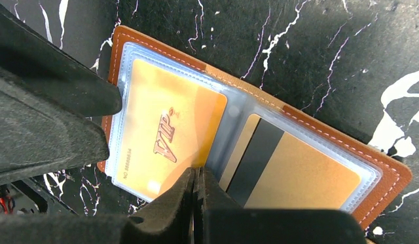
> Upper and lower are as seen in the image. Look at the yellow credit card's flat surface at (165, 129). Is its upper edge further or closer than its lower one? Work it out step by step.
Normal (right, down, forward): [-0.37, 0.25, -0.90]
Result: closer
